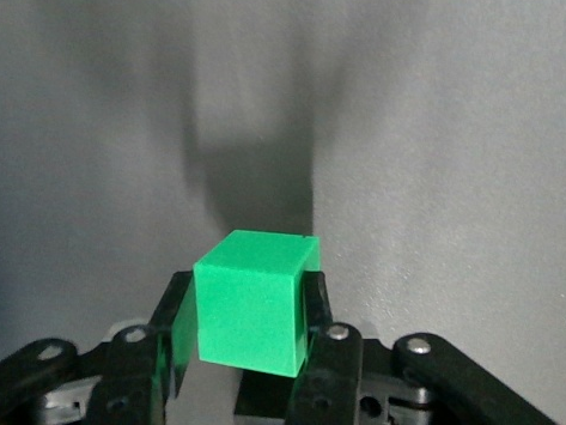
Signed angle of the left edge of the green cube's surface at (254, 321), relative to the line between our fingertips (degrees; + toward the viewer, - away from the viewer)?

-15

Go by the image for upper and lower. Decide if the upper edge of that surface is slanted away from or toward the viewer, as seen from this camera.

Toward the viewer.

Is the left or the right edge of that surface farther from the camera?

The left edge.

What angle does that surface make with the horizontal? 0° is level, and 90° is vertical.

16°.

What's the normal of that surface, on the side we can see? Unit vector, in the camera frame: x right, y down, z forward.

[-0.25, 0.23, -0.94]

